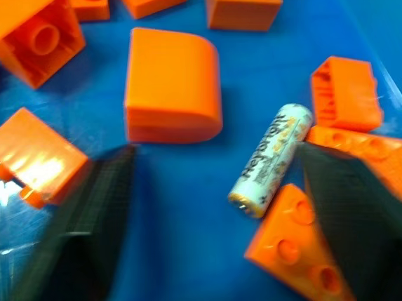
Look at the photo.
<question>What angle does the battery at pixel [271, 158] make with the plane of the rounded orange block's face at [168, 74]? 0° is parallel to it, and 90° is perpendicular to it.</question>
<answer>1 deg</answer>
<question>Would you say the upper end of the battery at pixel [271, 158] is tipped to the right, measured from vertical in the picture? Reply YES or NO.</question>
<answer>YES</answer>
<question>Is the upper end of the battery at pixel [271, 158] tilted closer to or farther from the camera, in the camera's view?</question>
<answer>farther</answer>
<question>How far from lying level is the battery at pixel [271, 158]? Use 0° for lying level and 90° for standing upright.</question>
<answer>2 deg</answer>
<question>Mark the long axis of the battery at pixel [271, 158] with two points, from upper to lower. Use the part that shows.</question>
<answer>[298, 103] and [244, 211]</answer>
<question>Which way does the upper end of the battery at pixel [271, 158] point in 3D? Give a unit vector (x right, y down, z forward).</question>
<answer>x=0.50, y=-0.78, z=0.38</answer>
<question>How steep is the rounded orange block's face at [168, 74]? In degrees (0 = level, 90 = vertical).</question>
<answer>2 deg</answer>
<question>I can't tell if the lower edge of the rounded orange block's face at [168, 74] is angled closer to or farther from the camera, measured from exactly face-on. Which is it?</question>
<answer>closer</answer>
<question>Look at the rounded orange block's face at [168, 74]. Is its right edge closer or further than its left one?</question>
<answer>further</answer>
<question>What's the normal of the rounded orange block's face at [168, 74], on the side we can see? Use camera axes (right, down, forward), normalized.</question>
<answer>x=0.22, y=-0.32, z=-0.92</answer>
